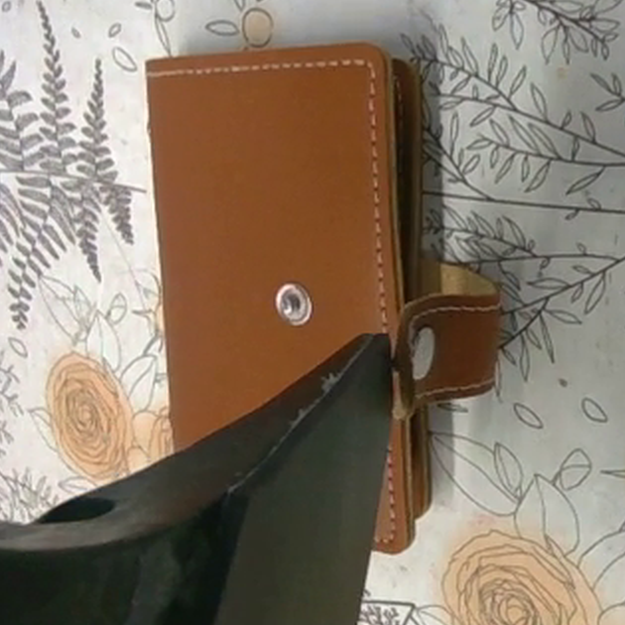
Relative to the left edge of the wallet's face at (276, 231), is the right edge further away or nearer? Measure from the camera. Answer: nearer
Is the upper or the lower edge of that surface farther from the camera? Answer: lower
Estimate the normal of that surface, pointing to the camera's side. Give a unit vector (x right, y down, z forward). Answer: [-0.66, 0.23, -0.72]
